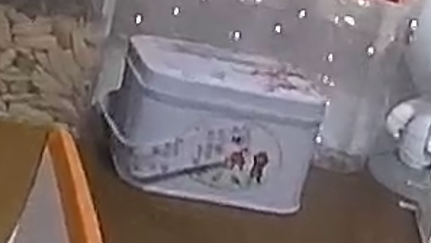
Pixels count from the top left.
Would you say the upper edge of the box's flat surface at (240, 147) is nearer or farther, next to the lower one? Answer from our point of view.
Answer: nearer
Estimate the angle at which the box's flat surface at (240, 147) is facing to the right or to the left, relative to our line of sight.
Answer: to the right by 18°
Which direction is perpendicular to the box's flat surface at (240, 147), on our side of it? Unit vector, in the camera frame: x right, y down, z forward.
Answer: x=0.28, y=0.28, z=-0.92
